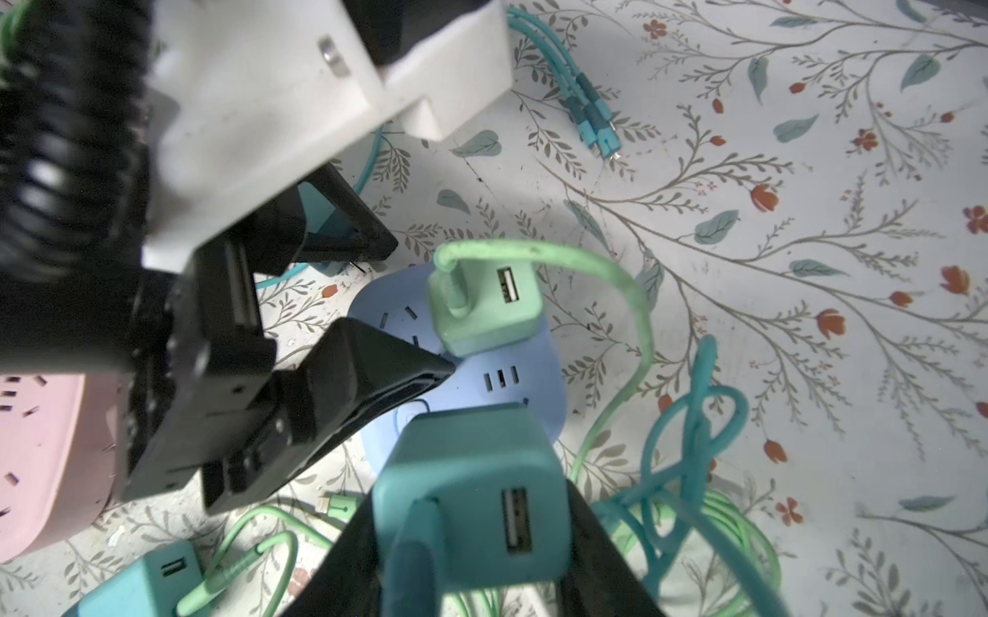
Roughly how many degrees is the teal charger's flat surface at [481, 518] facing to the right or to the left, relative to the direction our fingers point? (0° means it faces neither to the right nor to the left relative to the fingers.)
Right by 1 degree.
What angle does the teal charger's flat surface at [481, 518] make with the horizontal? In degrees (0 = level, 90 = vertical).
9 degrees.
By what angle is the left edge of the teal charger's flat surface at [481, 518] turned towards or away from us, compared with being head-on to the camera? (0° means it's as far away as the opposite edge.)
Towards by 3 degrees.
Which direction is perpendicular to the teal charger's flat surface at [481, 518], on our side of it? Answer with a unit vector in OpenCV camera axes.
[0.08, -0.06, -0.99]
